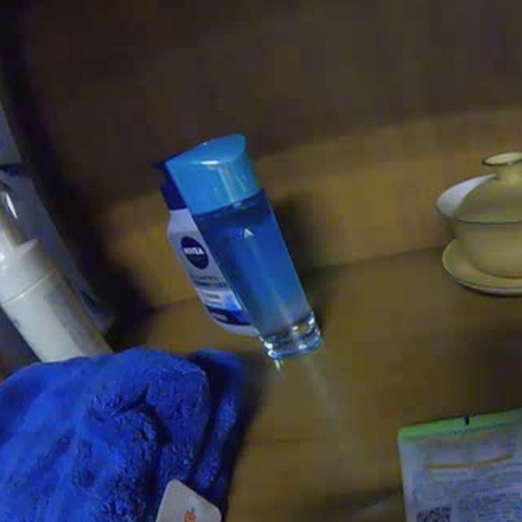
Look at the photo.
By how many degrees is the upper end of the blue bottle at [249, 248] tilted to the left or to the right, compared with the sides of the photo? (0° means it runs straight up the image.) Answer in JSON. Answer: {"direction": "left", "degrees": 25}
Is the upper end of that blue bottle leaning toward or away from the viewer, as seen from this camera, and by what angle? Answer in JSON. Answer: {"direction": "toward", "degrees": 24}
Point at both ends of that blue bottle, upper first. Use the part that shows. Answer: [203, 143] and [301, 353]
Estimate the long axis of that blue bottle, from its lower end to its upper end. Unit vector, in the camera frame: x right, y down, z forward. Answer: (-0.36, -0.84, -0.41)
